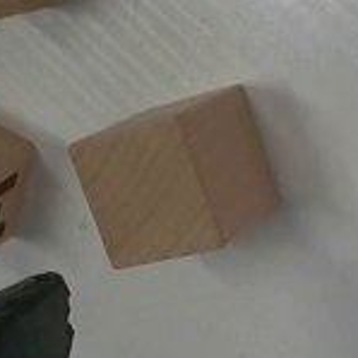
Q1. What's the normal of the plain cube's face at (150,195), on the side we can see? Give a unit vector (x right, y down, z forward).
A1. (-0.49, 0.28, -0.82)

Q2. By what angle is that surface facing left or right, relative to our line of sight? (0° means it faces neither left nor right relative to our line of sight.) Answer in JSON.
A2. {"direction": "left", "degrees": 33}

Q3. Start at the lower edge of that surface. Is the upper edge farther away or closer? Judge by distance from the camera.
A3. closer

